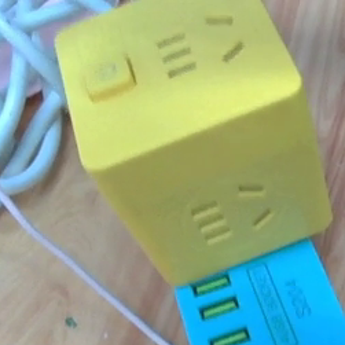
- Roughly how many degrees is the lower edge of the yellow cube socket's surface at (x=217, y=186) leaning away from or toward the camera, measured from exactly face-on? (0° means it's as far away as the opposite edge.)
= 44° away
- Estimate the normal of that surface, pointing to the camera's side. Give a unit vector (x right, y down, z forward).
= x=0.19, y=0.66, z=-0.72
